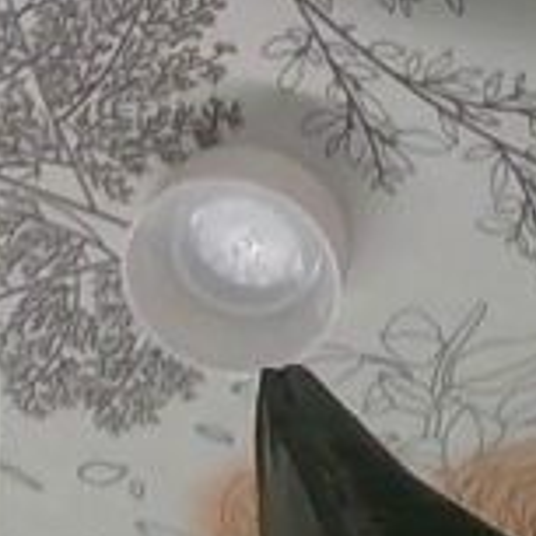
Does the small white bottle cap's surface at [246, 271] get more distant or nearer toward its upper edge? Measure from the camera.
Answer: Nearer
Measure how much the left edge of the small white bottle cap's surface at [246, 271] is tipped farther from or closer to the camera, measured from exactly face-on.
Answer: Farther from the camera by 13°
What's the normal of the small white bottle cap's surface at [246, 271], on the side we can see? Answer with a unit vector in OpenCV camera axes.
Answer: [-0.19, 0.44, -0.88]
